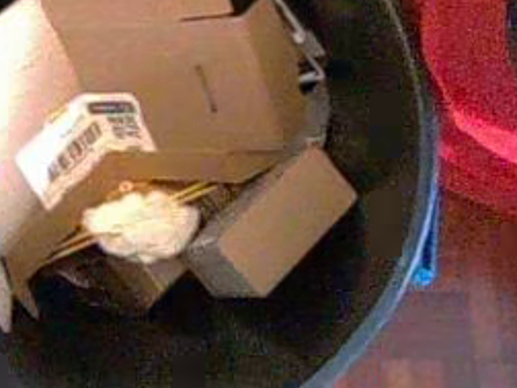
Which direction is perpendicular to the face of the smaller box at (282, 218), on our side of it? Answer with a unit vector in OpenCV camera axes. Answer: (0.12, 0.03, -0.99)
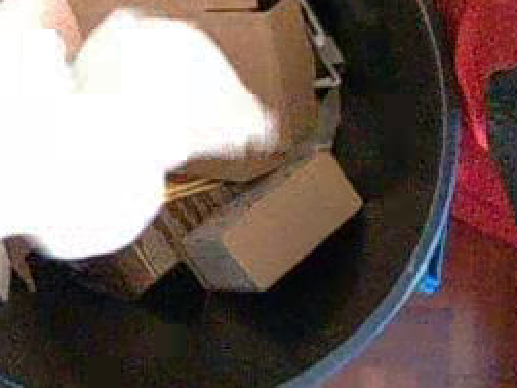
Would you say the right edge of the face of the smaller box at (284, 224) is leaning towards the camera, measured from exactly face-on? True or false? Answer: false
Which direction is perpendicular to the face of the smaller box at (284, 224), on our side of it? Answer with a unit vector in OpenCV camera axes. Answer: (0.20, 0.03, -0.98)
